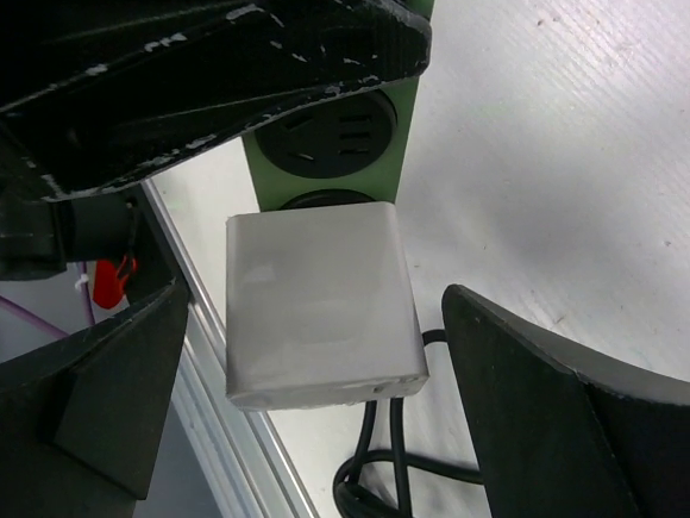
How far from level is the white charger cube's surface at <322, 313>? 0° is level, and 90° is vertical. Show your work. Normal (right, down, forward): [0.01, -0.38, -0.93]
Up: [-0.53, 0.06, -0.85]
Result: 41 deg.
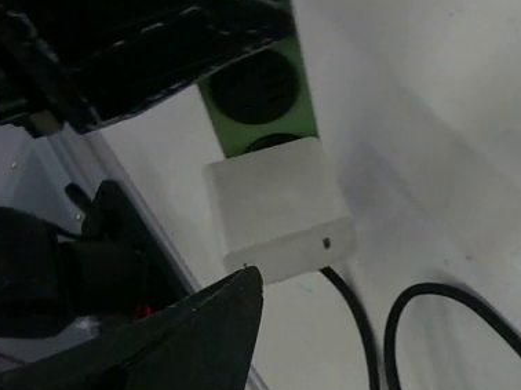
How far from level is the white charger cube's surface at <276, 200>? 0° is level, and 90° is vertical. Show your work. Normal (right, down, forward): [-0.19, -0.62, -0.76]
Up: [-0.75, -0.06, -0.66]
Result: 47 deg.
